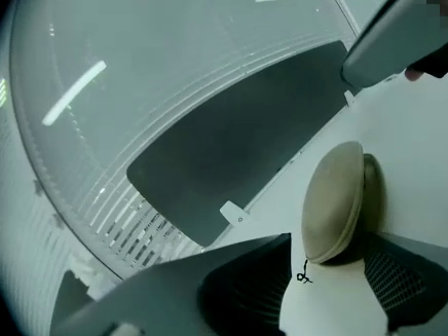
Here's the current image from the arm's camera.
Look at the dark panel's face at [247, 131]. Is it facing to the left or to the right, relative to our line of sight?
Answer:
to the right
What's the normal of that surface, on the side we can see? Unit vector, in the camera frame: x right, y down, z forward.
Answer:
(0.12, 0.05, -0.99)
